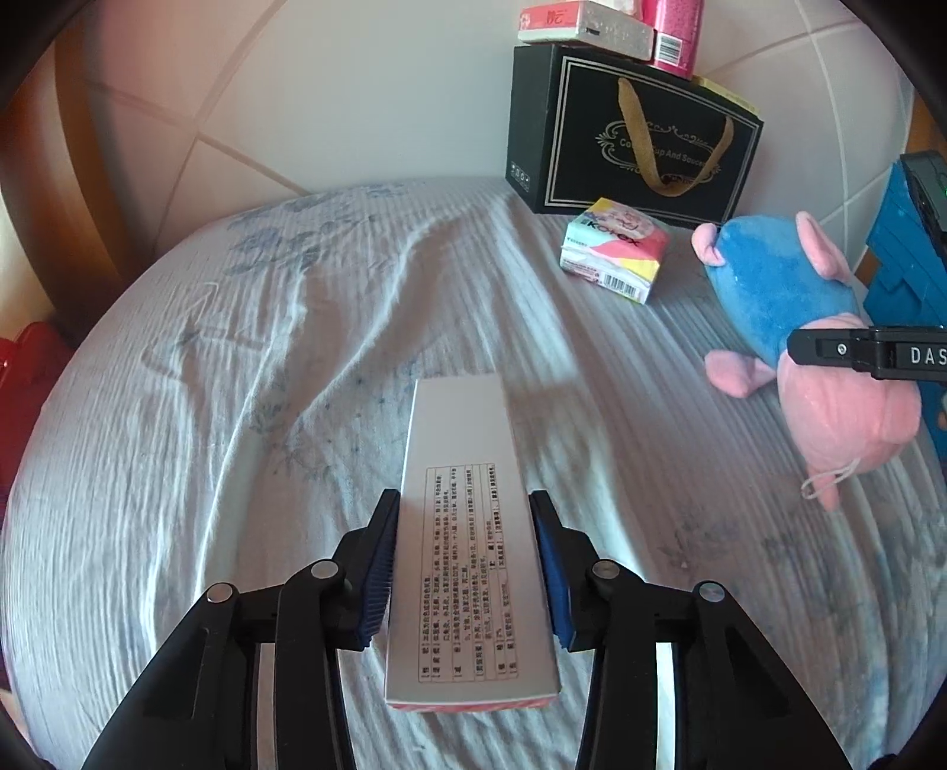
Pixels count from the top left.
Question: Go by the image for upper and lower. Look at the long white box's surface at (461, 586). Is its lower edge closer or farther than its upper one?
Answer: Closer

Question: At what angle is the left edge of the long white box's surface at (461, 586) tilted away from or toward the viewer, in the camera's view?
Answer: 2 degrees away

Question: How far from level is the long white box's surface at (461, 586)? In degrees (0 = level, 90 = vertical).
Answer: 22 degrees

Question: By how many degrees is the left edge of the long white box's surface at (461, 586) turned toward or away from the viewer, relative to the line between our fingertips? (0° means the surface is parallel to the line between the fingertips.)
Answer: 2 degrees away

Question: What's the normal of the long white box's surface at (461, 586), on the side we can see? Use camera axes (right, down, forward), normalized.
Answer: (-0.02, -0.87, -0.50)

